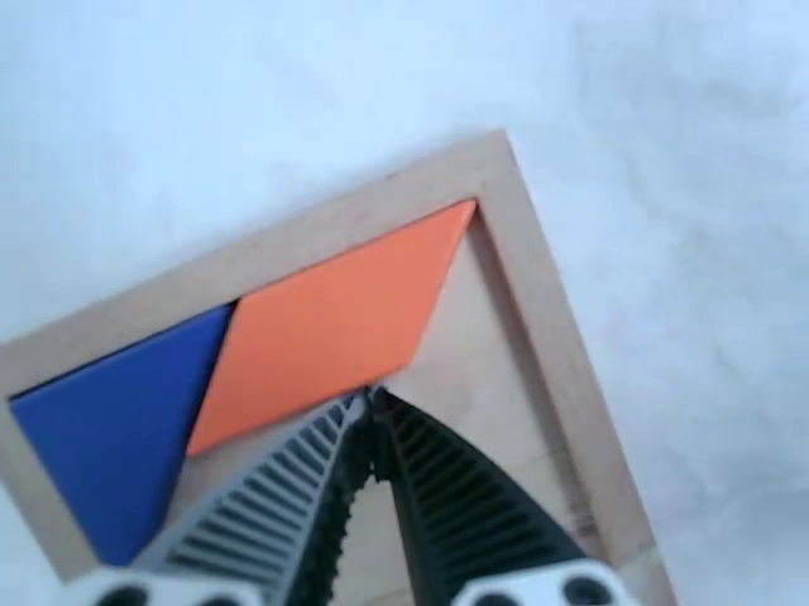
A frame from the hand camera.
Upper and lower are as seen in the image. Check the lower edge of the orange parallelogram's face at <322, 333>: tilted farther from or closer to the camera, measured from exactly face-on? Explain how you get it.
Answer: Normal (right, down, forward): x=0.01, y=0.17, z=-0.98
Result: Farther
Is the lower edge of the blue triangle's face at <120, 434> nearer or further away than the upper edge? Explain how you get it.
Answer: Normal (right, down, forward): x=0.00, y=0.18, z=-0.98
Result: Further away
